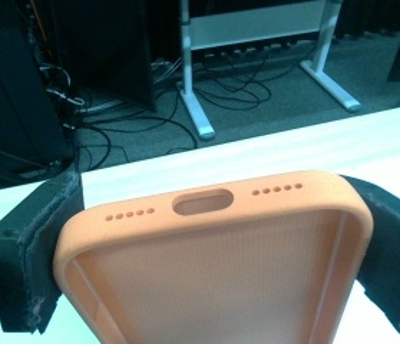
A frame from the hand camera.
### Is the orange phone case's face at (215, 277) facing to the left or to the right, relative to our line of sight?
Right

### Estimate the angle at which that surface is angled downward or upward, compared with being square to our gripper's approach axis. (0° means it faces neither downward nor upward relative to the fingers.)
19° down

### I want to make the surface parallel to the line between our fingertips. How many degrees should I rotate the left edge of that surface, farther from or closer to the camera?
Turn it 3° farther from the camera

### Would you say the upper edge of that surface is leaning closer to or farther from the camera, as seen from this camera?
Closer

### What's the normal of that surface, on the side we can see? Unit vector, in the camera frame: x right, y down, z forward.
[0.11, 0.59, -0.80]

